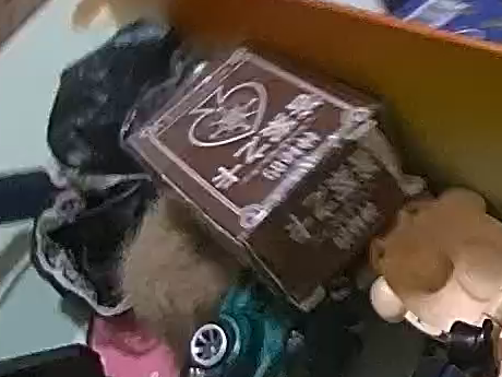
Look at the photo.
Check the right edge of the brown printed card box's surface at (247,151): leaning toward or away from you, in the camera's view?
toward me
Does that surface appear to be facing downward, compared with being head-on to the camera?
nope
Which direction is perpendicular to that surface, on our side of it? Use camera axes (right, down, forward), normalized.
[-0.44, -0.64, -0.63]
